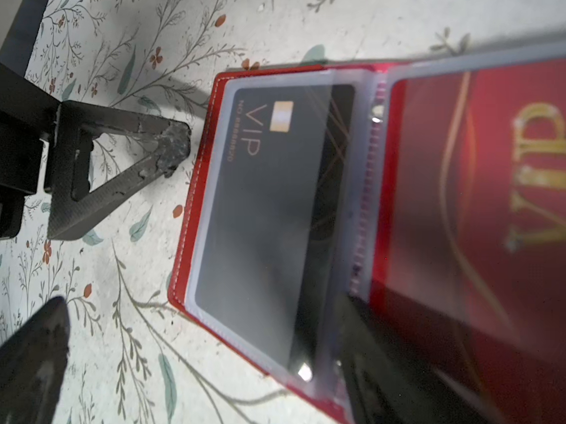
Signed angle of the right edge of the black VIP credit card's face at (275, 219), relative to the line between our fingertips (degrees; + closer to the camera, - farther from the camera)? 48
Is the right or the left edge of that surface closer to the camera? right
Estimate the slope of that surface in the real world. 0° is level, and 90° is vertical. 3 deg
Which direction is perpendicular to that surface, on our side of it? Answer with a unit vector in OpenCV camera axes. (-0.59, -0.03, -0.81)
